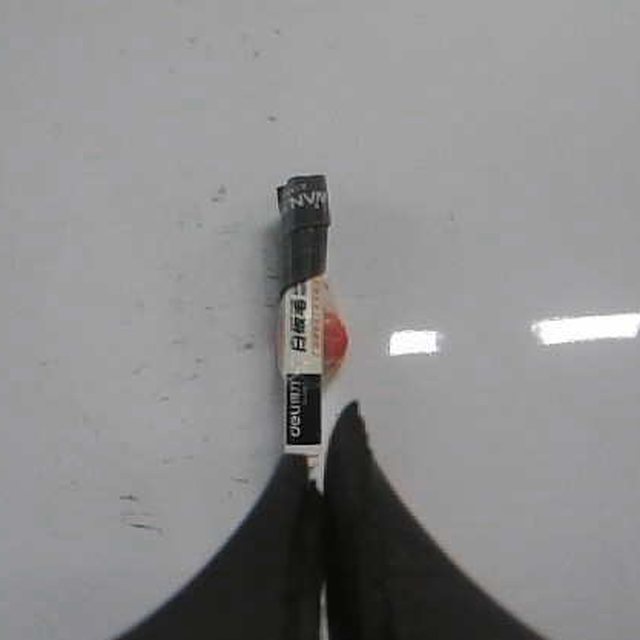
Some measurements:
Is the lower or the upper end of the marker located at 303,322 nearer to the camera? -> Lower.
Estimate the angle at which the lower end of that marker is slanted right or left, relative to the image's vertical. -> 0°.
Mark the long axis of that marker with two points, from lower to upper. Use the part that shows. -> 301,468 and 304,175
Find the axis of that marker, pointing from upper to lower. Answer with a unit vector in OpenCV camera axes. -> (0.00, 0.99, -0.16)
